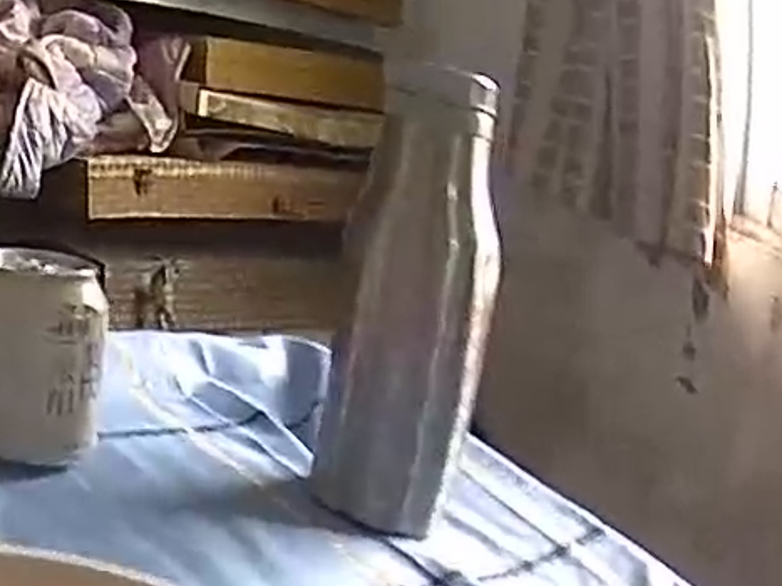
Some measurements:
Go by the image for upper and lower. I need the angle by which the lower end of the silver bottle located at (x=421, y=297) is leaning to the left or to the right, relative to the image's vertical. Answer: 8° left.
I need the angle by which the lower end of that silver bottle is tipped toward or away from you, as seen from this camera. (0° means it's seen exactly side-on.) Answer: 5° away.
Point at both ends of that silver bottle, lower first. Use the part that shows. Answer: (x=376, y=528) and (x=443, y=65)
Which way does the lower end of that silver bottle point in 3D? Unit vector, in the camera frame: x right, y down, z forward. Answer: [-0.20, 0.98, 0.08]
